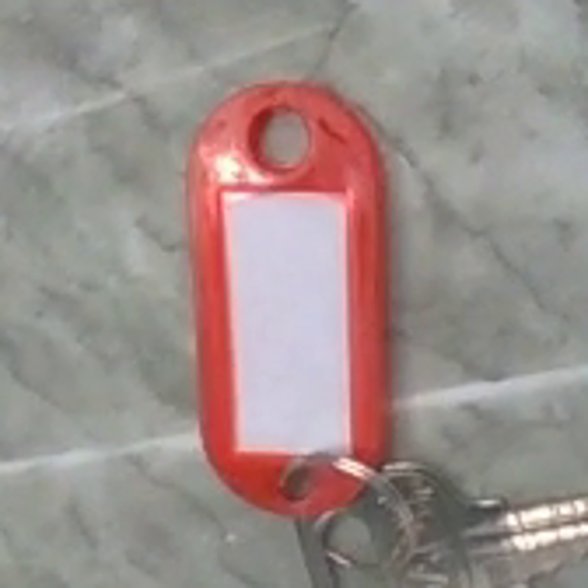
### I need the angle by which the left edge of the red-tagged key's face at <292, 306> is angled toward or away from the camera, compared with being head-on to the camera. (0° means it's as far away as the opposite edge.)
10 degrees away.

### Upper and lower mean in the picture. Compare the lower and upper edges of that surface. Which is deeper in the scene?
Lower.

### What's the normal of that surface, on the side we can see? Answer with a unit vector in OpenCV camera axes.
x=-0.17, y=0.20, z=-0.96

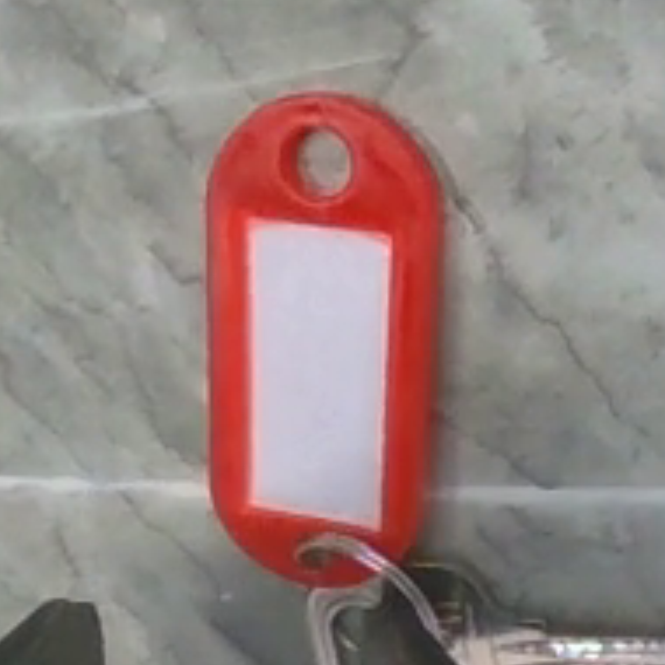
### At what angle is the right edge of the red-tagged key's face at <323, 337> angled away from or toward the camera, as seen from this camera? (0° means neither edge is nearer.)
18 degrees toward.

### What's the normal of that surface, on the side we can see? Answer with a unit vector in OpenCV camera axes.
x=-0.29, y=0.32, z=-0.90

